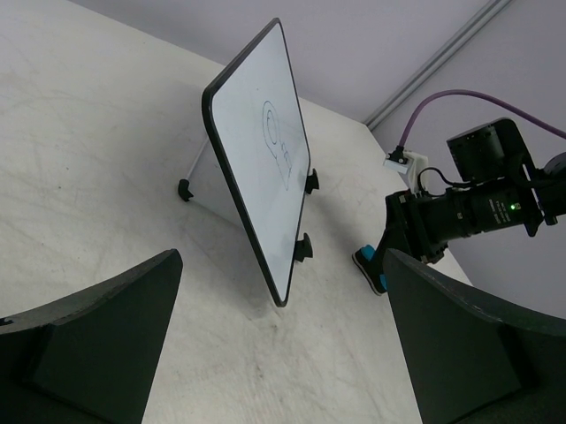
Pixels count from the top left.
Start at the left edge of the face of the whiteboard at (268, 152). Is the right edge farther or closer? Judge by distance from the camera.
farther
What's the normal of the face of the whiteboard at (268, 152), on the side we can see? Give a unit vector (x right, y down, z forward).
(0.96, -0.10, -0.25)
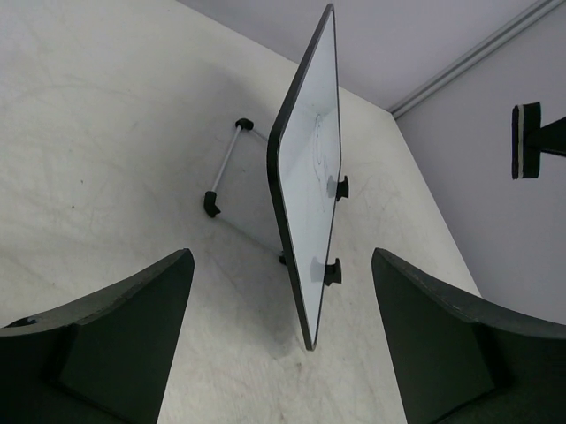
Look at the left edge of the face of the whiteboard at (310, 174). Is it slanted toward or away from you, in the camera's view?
toward me
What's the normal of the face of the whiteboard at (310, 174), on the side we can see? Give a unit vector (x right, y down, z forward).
(0.97, 0.02, -0.25)
